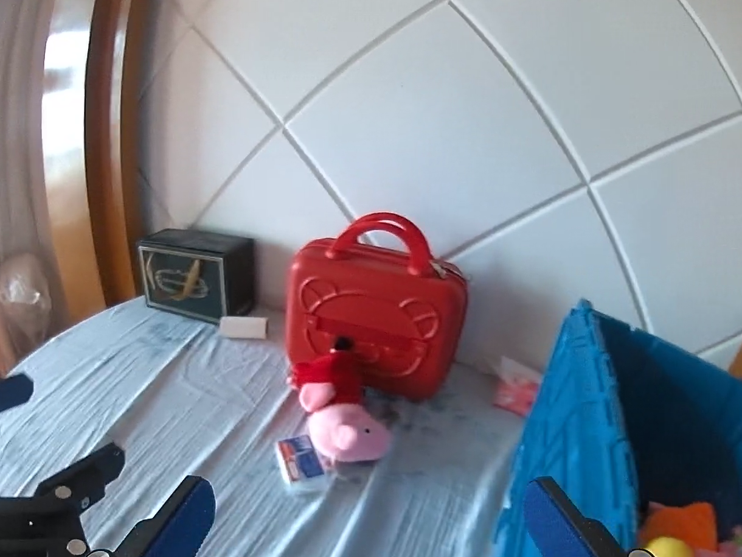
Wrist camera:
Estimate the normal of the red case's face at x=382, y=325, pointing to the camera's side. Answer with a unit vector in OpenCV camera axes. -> (-0.20, 0.27, -0.94)
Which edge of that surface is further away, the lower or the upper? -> The lower edge.
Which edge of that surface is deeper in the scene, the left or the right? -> The left edge.
